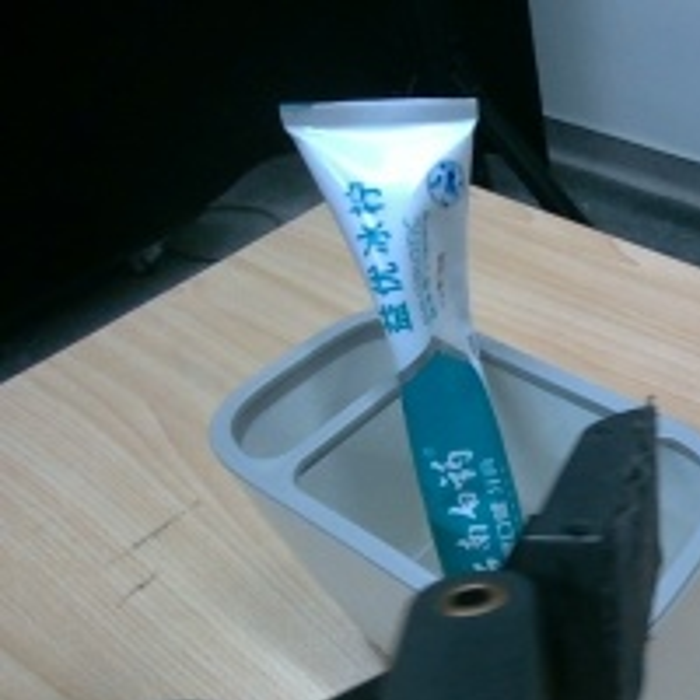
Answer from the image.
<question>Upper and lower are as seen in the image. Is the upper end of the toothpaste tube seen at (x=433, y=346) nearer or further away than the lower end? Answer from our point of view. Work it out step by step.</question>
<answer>Ends: upper (x=371, y=100); lower (x=491, y=569)
Axis, lower to upper (right, down, forward): x=-0.24, y=-0.94, z=-0.24
Result: Nearer.</answer>
